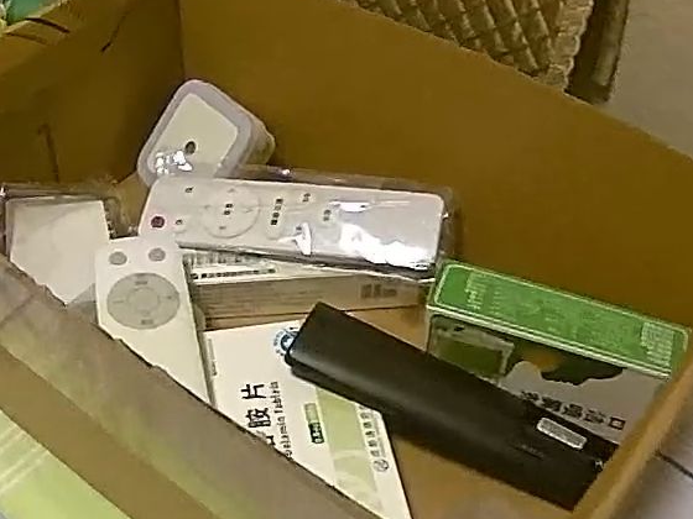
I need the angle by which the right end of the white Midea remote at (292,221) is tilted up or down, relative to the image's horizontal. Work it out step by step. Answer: Ends: right (442,239); left (142,204)
Result: Down by 7°.
